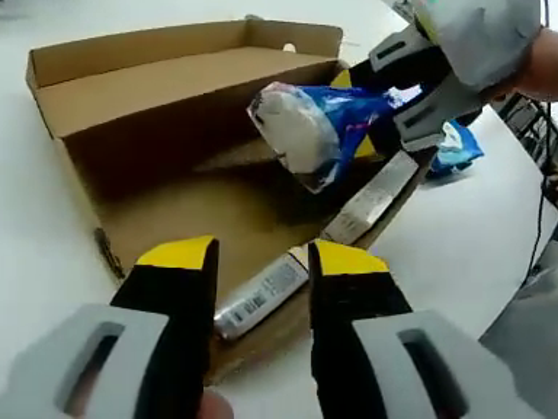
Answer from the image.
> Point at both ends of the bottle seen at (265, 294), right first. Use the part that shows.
(311, 251) and (217, 333)
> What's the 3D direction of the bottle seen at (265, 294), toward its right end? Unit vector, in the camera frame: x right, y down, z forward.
x=0.63, y=-0.50, z=0.59
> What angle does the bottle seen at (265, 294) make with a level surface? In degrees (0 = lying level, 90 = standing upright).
1 degree
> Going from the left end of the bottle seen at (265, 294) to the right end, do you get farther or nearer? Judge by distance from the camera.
Farther
